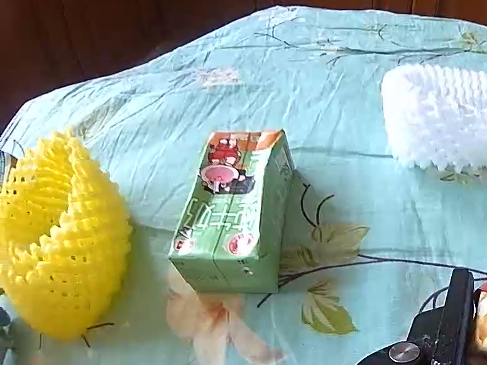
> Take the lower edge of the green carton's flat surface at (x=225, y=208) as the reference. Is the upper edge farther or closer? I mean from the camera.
farther
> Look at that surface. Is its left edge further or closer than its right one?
further
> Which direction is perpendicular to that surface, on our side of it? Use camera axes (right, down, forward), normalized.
(-0.28, -0.70, -0.66)
